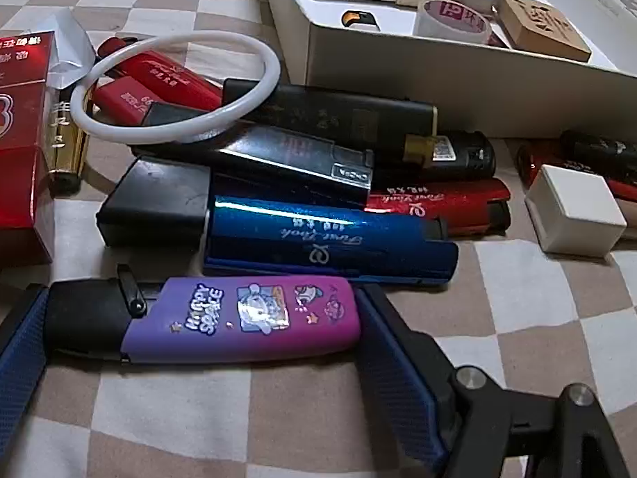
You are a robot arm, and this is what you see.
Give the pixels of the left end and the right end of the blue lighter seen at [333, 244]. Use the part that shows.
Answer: [207, 227] and [457, 259]
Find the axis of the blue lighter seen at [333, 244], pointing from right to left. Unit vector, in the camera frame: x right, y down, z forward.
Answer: (-0.97, -0.13, -0.20)
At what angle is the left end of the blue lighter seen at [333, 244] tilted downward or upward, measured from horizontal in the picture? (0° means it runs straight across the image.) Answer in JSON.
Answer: {"direction": "up", "degrees": 7}
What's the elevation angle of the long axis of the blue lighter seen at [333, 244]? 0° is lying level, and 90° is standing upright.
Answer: 1°
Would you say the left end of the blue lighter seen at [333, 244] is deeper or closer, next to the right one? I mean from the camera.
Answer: closer
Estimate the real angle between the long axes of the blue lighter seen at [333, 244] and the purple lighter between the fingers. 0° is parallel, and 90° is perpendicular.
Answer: 13°
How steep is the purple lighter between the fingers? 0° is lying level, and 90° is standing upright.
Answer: 0°
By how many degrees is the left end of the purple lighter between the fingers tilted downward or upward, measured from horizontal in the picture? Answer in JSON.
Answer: {"direction": "down", "degrees": 2}
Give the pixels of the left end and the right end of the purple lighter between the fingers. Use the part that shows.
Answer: [44, 322] and [358, 309]
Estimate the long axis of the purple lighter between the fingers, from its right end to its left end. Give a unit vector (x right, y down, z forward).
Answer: (-0.95, 0.06, -0.31)
